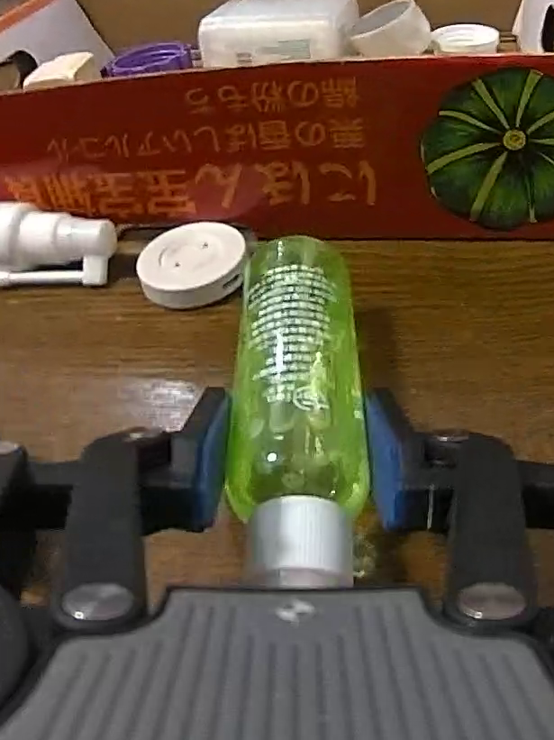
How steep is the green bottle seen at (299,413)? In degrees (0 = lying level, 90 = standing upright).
0 degrees
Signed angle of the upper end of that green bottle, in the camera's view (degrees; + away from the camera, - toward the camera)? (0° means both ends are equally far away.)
45
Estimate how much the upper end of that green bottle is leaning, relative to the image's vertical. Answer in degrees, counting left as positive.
2
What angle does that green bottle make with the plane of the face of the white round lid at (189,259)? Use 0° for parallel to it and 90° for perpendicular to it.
4 degrees
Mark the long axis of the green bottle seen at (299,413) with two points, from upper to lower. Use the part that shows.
(294,237) and (304,587)
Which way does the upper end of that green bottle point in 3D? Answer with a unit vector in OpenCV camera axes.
x=0.01, y=-0.71, z=0.70
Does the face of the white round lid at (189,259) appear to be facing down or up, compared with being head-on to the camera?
up
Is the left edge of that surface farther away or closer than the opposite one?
farther away
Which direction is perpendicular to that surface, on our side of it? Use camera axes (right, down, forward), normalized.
x=-0.18, y=-0.65, z=-0.74
